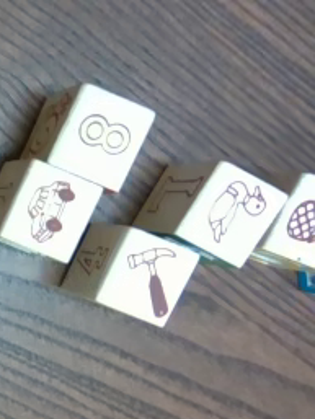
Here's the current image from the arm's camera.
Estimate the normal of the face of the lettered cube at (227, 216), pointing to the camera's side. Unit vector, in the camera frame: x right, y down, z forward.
[0.55, 0.06, -0.84]
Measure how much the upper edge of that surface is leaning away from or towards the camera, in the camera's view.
Towards by 5°.
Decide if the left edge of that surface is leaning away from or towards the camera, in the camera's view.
Towards.
